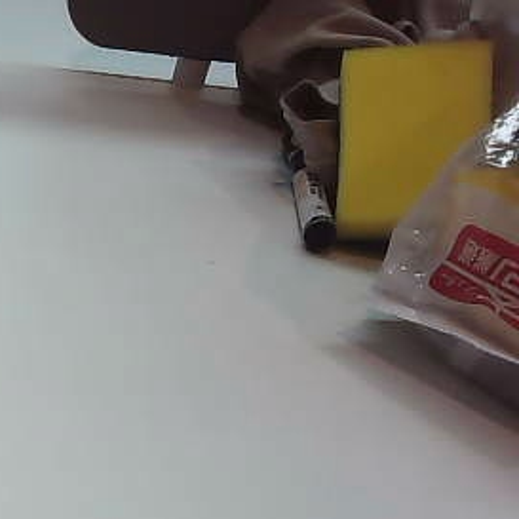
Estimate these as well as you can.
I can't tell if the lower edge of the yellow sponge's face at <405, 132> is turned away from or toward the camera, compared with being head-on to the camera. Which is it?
Toward.
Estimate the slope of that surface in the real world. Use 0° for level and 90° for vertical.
48°.
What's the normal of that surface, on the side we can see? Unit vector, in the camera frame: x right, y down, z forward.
[-0.03, -0.35, -0.94]
